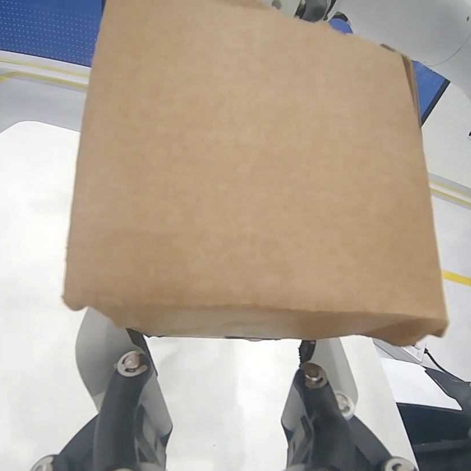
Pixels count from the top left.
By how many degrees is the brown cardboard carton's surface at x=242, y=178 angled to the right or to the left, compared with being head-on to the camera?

11 deg to the right

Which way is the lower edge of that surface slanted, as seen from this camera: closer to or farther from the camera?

closer to the camera

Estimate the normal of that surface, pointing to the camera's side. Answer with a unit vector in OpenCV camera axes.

(0.15, -0.38, -0.91)

